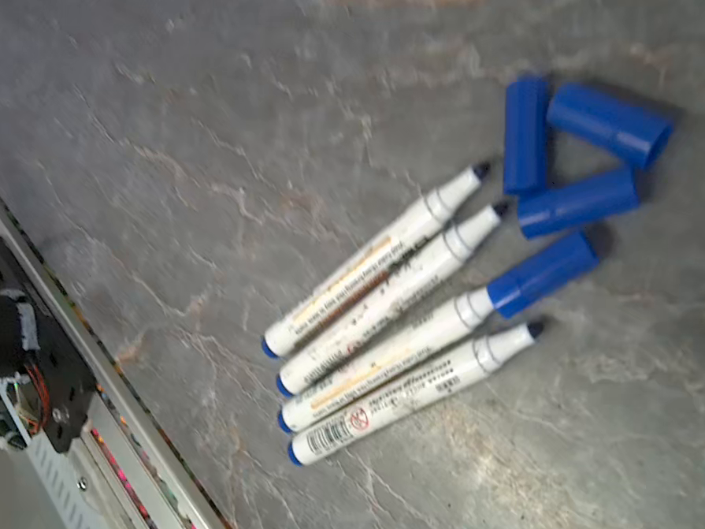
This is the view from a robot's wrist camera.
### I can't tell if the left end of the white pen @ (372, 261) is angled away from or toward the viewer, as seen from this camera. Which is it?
Away

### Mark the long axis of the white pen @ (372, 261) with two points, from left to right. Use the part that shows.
(265, 353) and (488, 162)

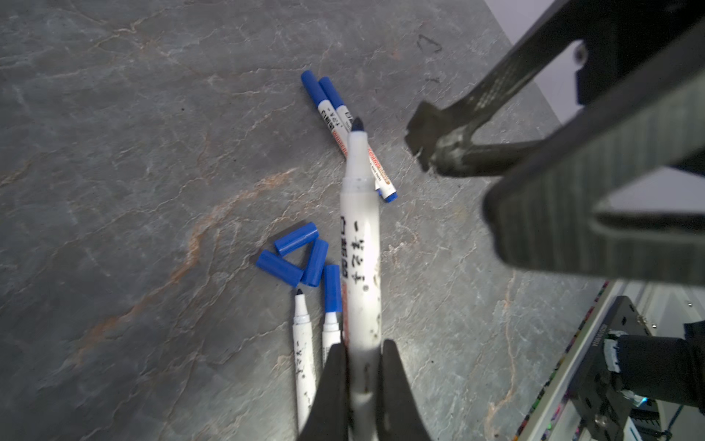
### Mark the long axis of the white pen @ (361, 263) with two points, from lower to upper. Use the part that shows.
(366, 440) and (356, 118)

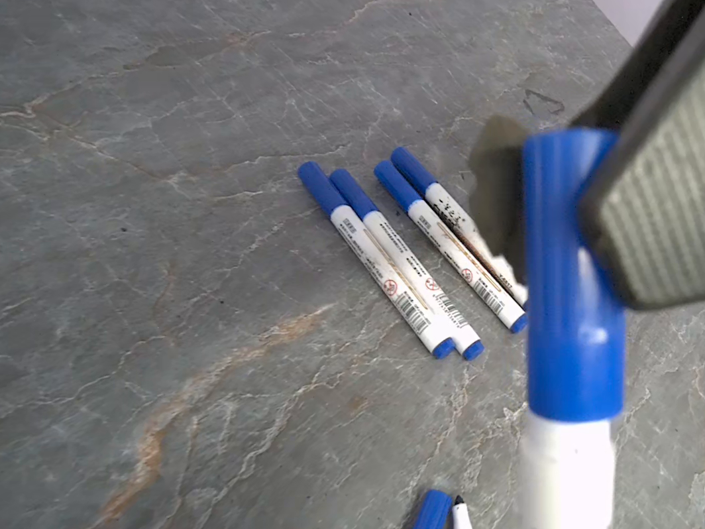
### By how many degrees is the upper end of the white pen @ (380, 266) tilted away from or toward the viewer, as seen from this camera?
Away by 28 deg

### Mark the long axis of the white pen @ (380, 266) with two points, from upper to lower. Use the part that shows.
(303, 163) and (446, 355)

